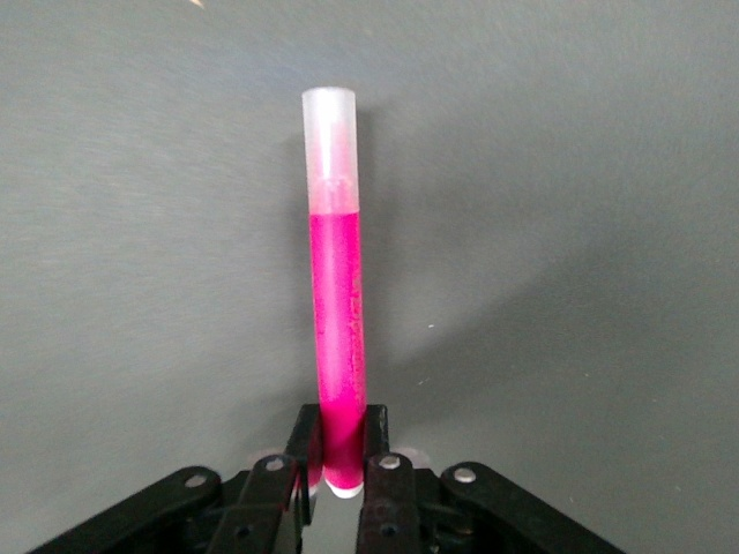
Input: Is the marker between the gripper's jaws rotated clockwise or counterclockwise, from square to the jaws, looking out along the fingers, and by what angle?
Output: CCW by 1°
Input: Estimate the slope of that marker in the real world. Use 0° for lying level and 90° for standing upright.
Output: 2°
